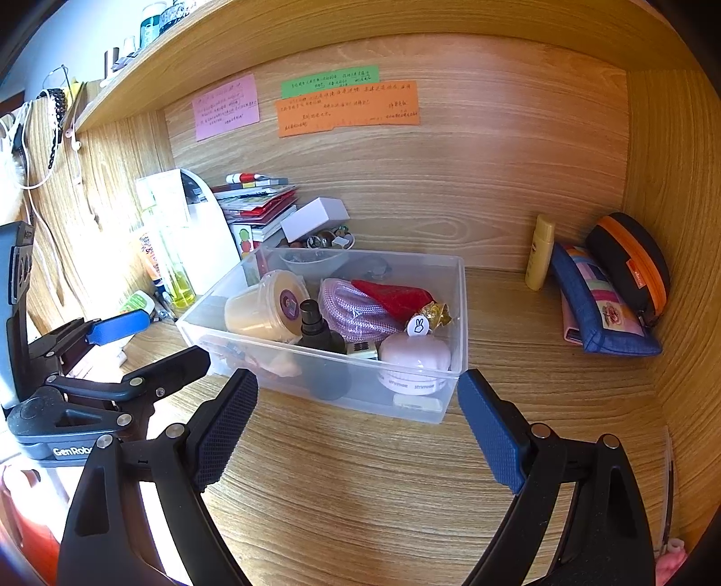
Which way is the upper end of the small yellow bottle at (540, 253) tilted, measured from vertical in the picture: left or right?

Right.

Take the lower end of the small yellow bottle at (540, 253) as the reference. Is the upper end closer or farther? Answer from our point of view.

Closer.

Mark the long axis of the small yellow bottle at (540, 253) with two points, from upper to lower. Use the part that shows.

(546, 215) and (533, 290)

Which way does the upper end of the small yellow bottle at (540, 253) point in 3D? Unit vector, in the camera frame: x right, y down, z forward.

x=-0.12, y=-0.84, z=-0.52

